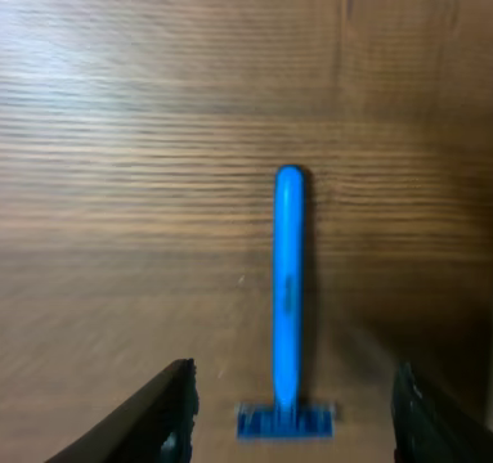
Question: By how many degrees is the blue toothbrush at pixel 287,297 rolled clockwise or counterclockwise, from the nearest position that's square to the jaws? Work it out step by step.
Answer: Ends: upper 290,166; lower 283,440
Axis, lower to upper (right, down, forward): x=0.00, y=-0.98, z=-0.21
Fingers: x=0.11, y=-0.44, z=0.89
Result: 1° CW.

